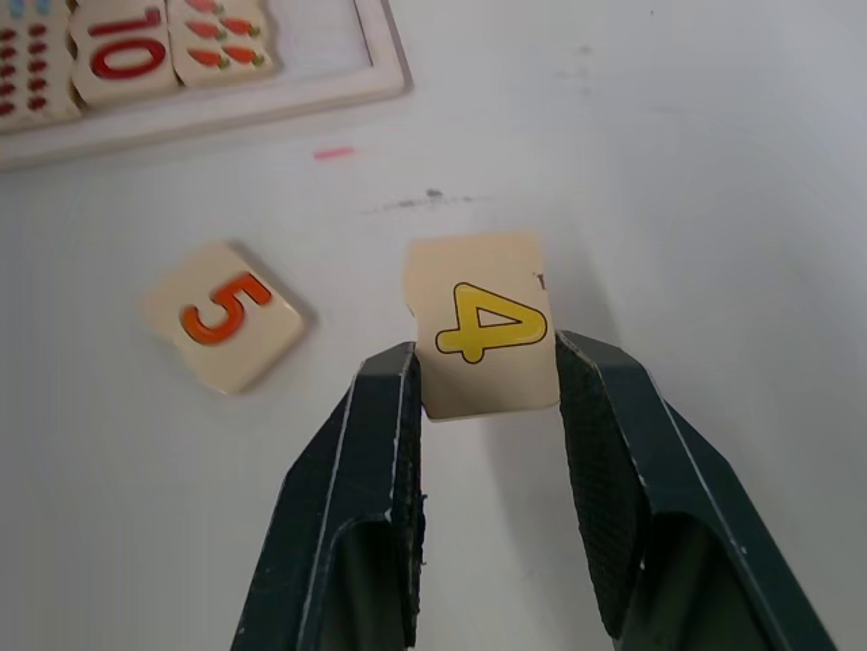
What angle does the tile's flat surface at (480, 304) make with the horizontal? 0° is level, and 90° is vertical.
2 deg.
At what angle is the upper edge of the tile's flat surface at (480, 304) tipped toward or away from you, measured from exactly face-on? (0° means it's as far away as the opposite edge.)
Away by 22 deg.
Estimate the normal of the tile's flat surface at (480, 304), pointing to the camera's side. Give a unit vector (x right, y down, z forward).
x=0.01, y=-0.34, z=-0.94
